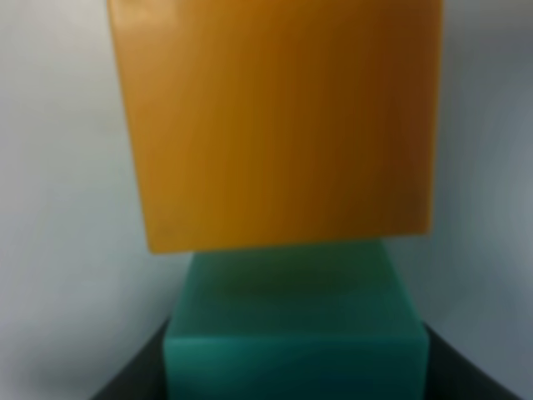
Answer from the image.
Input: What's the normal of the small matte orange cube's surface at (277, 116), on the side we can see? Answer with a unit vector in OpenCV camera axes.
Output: [0.07, 0.30, -0.95]
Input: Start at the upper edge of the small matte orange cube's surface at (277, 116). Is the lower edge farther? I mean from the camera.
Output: yes
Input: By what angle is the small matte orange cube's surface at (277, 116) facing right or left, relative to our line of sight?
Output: 5 degrees right
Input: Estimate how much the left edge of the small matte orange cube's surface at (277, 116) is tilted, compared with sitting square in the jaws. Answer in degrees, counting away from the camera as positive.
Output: -4
